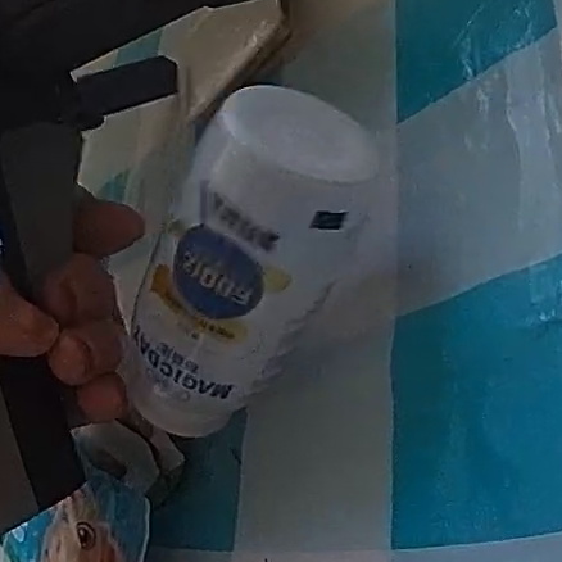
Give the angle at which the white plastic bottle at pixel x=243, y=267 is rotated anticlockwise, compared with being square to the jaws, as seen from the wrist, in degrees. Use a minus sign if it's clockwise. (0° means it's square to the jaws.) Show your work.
Ends: upper x=317, y=99; lower x=168, y=433
Axis, lower to upper (right, down, forward): x=0.36, y=-0.77, z=-0.53
Fingers: x=0.04, y=-0.60, z=0.80
Result: -22
